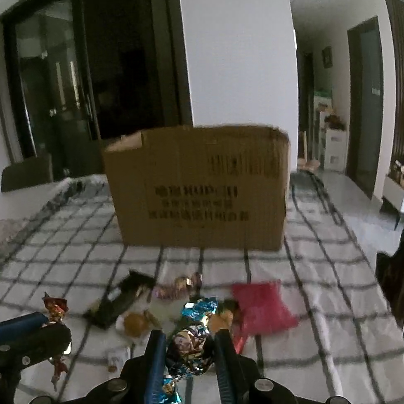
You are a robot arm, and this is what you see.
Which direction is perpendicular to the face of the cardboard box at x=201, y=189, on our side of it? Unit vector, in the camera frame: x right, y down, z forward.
(-0.16, 0.43, -0.89)
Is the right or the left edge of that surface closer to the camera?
The right edge.
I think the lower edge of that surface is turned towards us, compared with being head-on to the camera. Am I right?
No.
